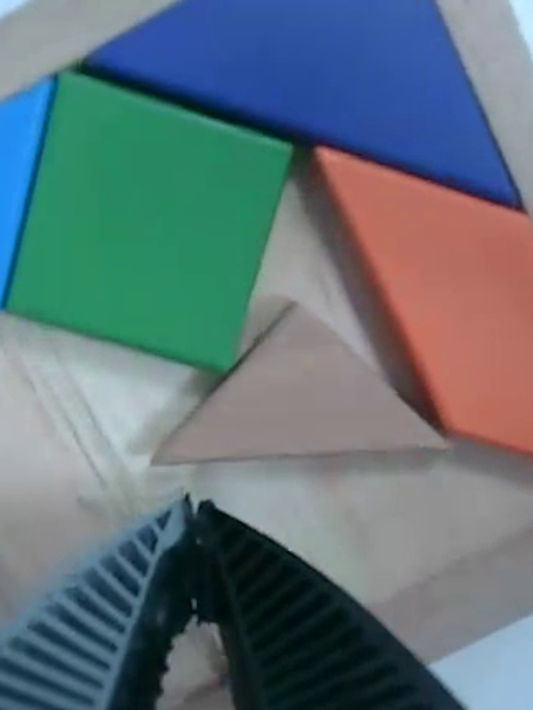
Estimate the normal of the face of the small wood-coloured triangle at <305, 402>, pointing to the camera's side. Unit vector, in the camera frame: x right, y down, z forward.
[0.07, 0.01, -1.00]
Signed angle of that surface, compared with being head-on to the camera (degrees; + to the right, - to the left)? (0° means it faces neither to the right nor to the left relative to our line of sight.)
7
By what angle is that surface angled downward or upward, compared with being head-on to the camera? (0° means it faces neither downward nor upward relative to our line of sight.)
Down by 4°
